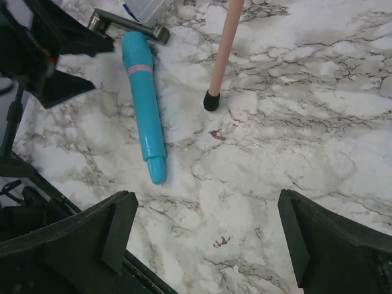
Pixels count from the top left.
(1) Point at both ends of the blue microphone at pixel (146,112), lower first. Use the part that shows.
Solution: (159,184) and (133,31)
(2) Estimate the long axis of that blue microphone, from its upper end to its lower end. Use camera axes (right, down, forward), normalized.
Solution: (0.19, 0.95, -0.25)
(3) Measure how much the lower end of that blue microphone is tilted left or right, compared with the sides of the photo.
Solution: Right by 9 deg.
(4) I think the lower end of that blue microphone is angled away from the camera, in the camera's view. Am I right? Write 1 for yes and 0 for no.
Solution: 0
